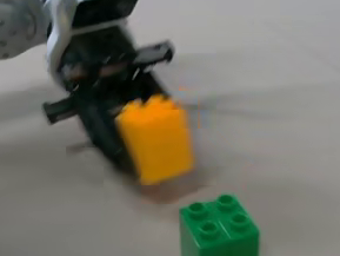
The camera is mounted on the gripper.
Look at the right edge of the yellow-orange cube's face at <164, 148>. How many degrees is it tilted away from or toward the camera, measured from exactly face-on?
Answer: 19° away from the camera.
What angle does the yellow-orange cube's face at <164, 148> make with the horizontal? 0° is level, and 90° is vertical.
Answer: 81°.
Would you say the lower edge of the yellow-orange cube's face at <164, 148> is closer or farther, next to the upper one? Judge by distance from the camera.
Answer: Farther.
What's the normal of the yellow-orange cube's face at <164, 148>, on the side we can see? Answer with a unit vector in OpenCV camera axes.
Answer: (0.31, 0.32, -0.89)
